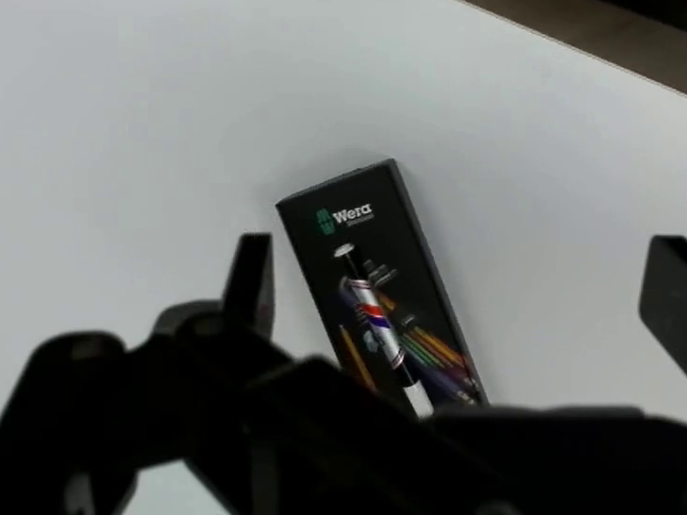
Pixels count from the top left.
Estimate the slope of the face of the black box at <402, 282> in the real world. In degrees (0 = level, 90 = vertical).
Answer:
1°.
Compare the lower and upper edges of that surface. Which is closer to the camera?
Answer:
Upper.
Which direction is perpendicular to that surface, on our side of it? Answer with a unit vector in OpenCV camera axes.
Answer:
[-0.15, 0.26, -0.95]
